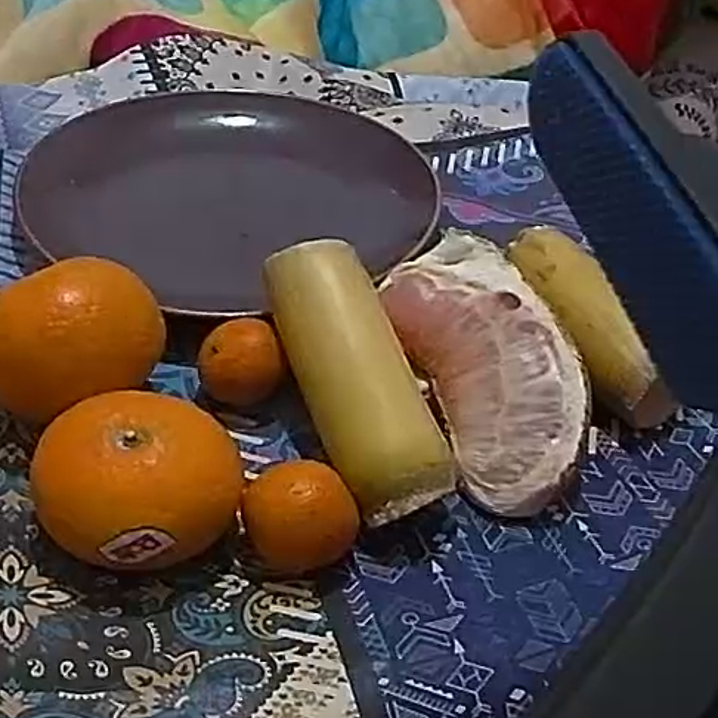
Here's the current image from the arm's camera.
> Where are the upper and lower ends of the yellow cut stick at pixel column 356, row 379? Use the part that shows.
column 300, row 243 and column 413, row 513
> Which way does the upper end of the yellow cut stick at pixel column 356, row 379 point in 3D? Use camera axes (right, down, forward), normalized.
x=-0.35, y=-0.84, z=0.42
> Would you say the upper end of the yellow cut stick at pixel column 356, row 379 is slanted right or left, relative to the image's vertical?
left
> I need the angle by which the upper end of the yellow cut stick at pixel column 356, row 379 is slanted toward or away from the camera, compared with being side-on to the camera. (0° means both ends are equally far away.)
away from the camera by 24 deg
